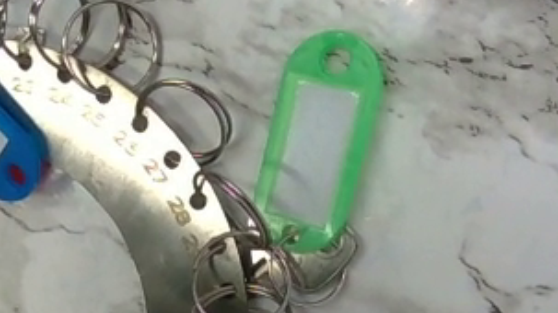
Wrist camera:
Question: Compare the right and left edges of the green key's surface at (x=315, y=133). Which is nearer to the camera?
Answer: right

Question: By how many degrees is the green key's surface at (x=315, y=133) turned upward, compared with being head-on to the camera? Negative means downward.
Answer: -2

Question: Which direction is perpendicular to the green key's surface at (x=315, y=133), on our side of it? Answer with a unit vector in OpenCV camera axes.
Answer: (-0.35, 0.07, -0.93)

